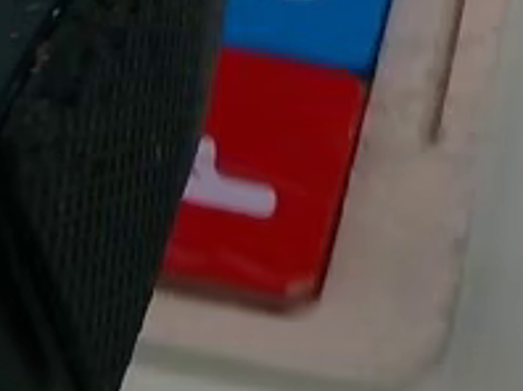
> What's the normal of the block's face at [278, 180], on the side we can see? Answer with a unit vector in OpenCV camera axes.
(-0.13, -0.13, -0.98)
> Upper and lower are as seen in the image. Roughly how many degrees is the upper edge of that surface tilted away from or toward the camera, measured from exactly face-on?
8 degrees away
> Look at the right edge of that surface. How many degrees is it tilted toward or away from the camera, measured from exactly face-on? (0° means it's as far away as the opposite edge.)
7 degrees toward
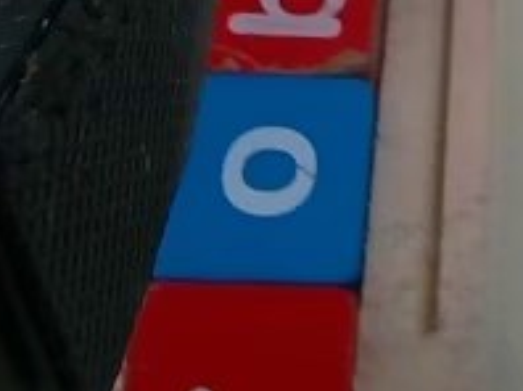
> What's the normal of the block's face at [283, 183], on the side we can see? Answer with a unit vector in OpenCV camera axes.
(-0.11, -0.24, -0.97)
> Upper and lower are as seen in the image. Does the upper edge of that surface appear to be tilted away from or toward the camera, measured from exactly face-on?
away
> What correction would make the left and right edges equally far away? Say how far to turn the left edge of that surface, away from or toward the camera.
turn it 5 degrees toward the camera
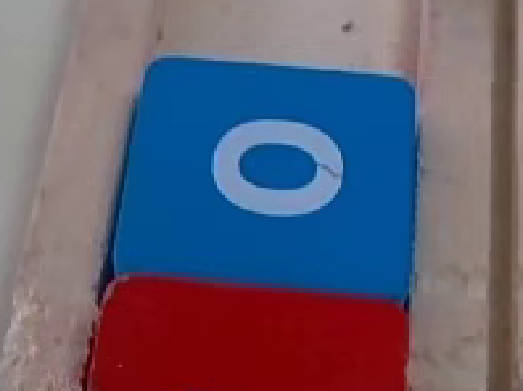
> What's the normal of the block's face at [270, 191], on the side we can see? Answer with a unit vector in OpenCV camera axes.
(0.04, -0.70, -0.72)
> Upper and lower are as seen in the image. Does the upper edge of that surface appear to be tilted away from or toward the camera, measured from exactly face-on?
away
